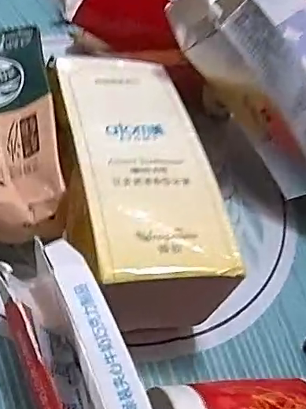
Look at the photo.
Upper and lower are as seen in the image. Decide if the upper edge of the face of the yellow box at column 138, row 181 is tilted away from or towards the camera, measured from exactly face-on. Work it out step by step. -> Normal (right, down, forward): [0.21, -0.56, -0.80]
Result: away
